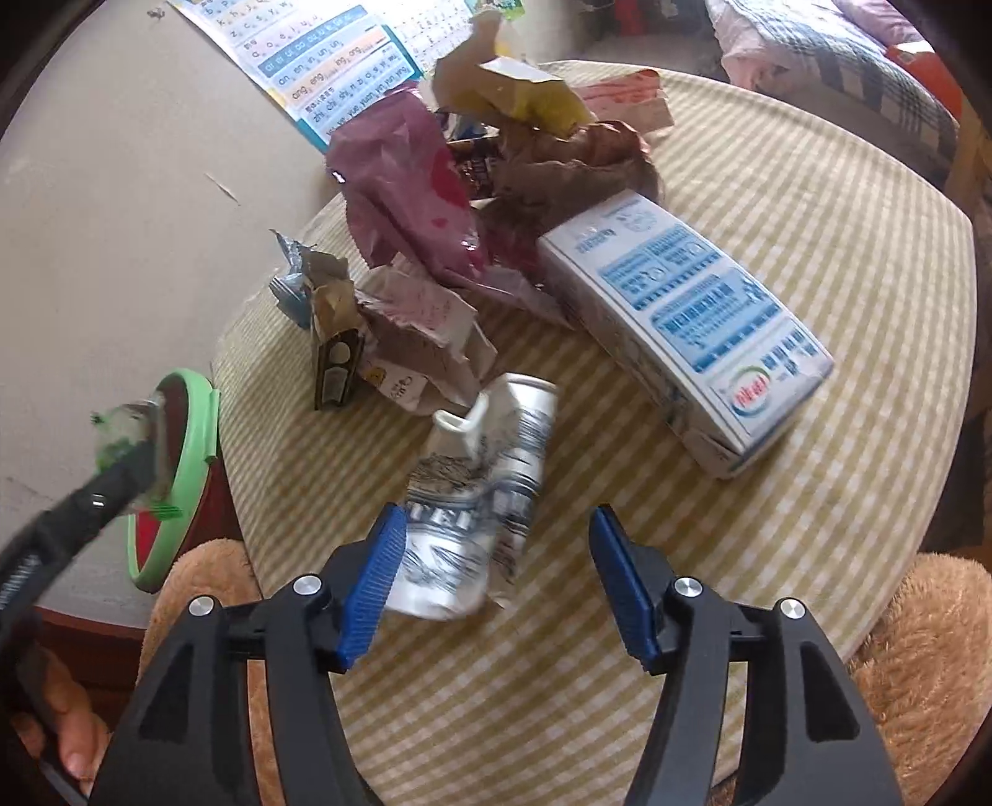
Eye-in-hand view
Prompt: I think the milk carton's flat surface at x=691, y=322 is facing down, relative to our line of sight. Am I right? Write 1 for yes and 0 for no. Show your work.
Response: Normal (right, down, forward): (-0.35, -0.40, -0.85)
Result: 0

